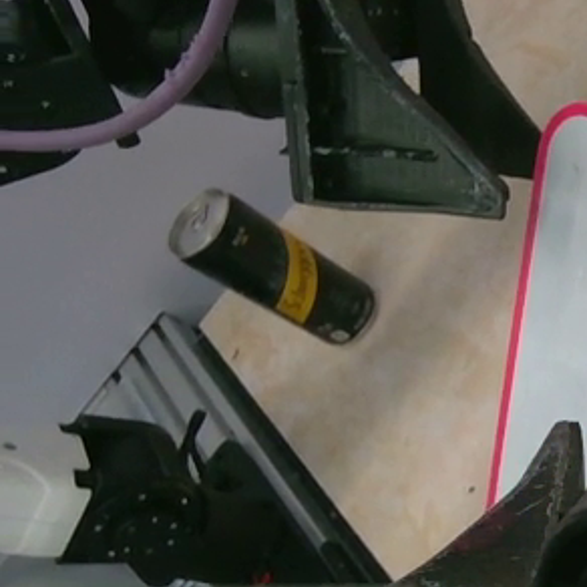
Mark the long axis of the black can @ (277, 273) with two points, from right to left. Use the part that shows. (365, 328) and (180, 213)
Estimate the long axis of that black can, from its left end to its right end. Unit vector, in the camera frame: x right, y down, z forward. [0.71, 0.46, 0.53]
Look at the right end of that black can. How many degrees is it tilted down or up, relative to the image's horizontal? 32 degrees down
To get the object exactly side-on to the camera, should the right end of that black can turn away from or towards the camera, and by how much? turn it 31 degrees towards the camera
